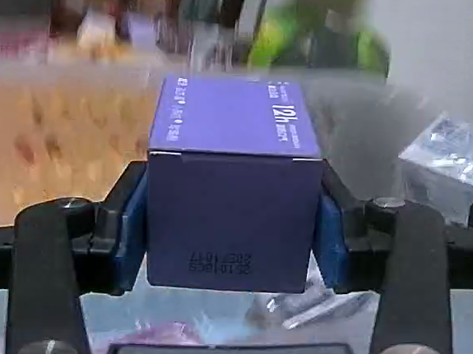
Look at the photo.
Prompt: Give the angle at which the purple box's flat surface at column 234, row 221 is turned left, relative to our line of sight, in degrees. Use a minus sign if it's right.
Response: 1

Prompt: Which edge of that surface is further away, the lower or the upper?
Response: Lower

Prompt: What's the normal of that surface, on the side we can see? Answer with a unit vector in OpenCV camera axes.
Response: [-0.01, 0.42, -0.91]

